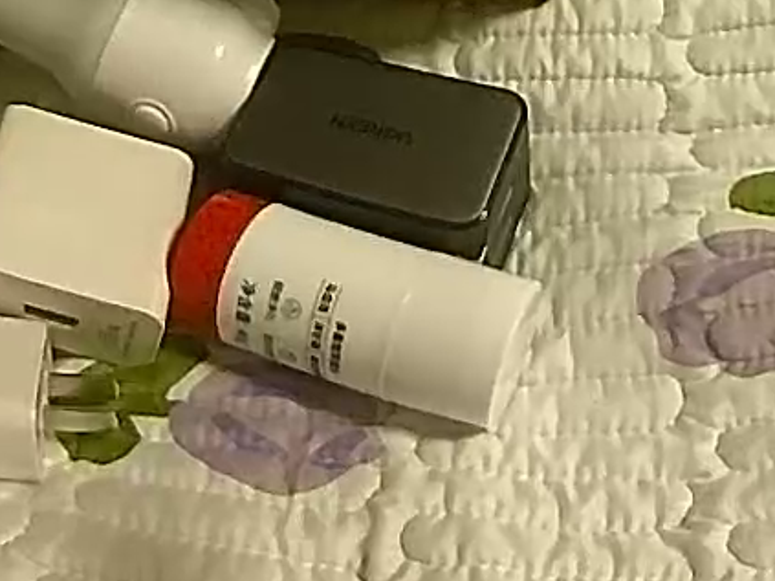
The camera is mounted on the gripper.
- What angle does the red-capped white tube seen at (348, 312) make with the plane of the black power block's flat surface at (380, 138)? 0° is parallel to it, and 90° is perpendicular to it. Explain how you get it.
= Ends: left (173, 249); right (527, 363)
Axis, right to left (right, down, forward): (-0.93, -0.30, 0.22)
Other normal: (-0.09, -0.39, -0.92)
Result: 0°
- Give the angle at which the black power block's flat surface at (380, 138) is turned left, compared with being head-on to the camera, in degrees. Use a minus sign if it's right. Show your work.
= Normal (right, down, forward): (-0.09, -0.39, -0.92)
Result: 6
